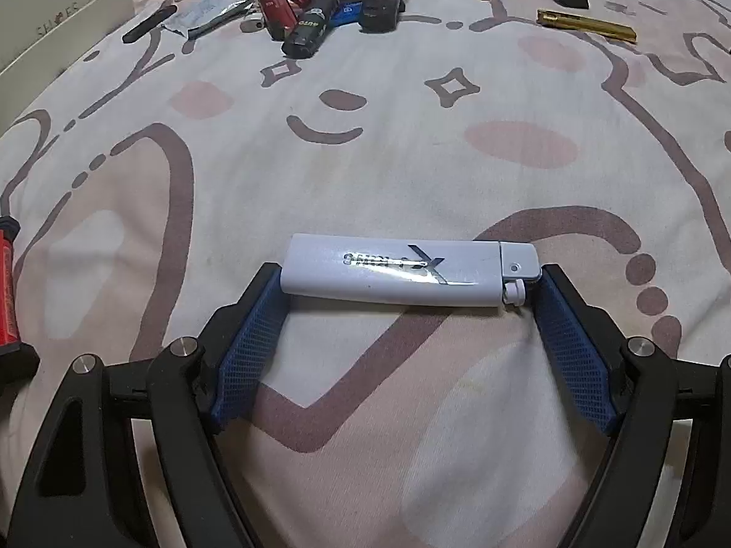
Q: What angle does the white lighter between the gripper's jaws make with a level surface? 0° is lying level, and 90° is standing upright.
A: 1 deg
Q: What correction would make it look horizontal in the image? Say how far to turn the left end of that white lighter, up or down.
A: turn it 3 deg down
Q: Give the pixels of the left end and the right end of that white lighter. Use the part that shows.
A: column 281, row 262 and column 540, row 275
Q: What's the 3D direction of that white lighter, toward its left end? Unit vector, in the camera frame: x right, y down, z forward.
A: (-0.98, -0.07, 0.19)
